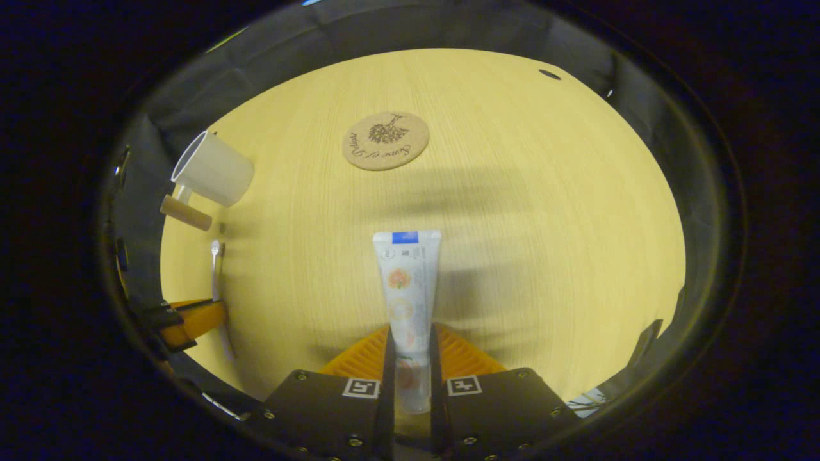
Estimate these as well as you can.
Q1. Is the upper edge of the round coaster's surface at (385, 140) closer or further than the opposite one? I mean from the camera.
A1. further

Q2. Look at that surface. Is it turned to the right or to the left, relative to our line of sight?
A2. left

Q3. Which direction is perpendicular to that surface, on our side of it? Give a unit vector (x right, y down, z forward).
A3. (-0.09, -0.26, -0.96)

